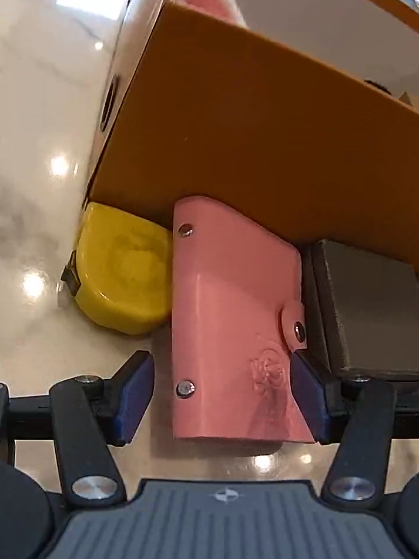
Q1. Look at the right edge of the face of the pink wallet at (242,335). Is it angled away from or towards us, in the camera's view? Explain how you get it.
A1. Normal (right, down, forward): (0.63, -0.35, -0.70)
Result: away

